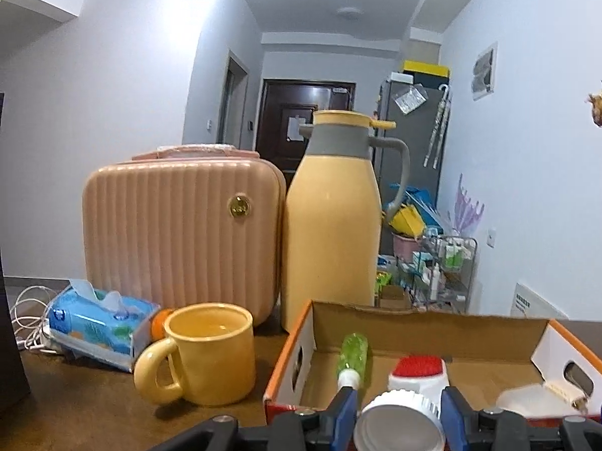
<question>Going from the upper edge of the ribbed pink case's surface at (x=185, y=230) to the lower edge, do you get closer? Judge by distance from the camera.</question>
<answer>no</answer>
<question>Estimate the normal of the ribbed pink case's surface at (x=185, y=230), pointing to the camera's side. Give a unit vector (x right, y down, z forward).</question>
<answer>(-0.05, 0.13, -0.99)</answer>
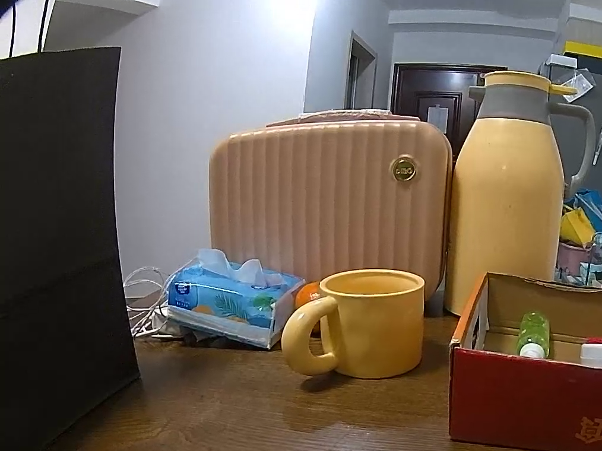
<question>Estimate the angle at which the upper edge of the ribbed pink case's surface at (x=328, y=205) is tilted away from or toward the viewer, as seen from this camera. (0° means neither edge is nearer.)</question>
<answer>toward by 4°</answer>
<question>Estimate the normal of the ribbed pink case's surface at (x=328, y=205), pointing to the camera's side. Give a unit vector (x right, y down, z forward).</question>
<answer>(-0.34, 0.12, -0.93)</answer>
